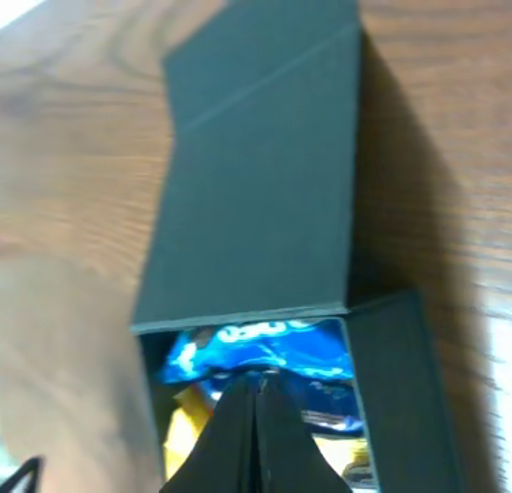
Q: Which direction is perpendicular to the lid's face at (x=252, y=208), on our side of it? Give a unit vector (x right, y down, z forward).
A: x=-0.66, y=-0.40, z=-0.63
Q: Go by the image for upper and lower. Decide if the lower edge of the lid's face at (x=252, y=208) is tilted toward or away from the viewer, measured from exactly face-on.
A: toward
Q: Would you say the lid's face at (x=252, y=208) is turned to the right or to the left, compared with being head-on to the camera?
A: left
